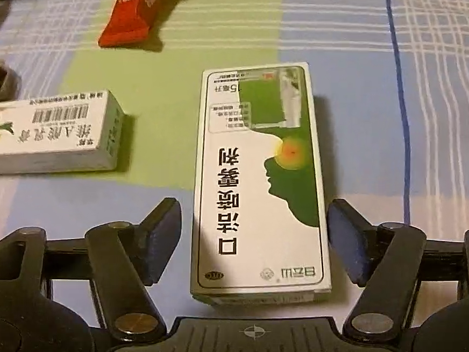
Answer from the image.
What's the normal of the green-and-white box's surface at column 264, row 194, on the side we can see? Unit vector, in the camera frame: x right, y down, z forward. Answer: x=-0.16, y=-0.41, z=-0.90
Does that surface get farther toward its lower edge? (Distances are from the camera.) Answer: no
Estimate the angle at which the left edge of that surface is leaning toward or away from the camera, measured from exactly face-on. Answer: 6 deg away
